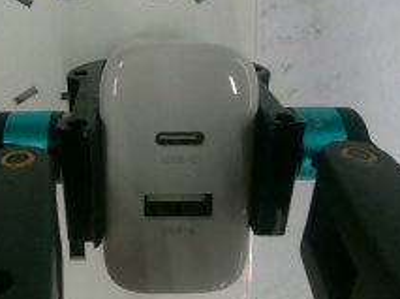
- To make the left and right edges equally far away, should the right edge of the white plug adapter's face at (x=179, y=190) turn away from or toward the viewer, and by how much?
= Turn it toward the viewer by 7 deg.
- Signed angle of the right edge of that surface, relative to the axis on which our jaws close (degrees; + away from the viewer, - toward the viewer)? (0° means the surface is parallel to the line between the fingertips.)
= -1
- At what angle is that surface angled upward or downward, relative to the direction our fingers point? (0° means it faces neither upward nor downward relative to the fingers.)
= Upward by 6 deg.
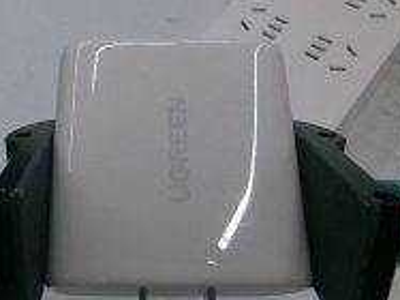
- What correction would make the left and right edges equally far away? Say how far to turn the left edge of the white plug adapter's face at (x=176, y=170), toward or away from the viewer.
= Turn it away from the viewer by 2 deg.
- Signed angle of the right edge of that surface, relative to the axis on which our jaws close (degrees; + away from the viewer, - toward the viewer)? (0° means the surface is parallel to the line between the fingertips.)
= -4
